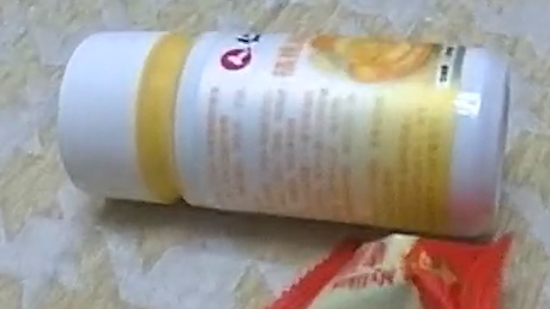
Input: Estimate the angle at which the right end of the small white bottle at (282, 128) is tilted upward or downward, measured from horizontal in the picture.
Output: downward by 4 deg
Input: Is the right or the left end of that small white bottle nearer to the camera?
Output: the right end
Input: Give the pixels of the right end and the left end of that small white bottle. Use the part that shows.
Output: (506, 149) and (58, 119)
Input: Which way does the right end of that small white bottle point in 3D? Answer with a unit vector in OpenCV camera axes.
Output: x=0.95, y=0.07, z=-0.29
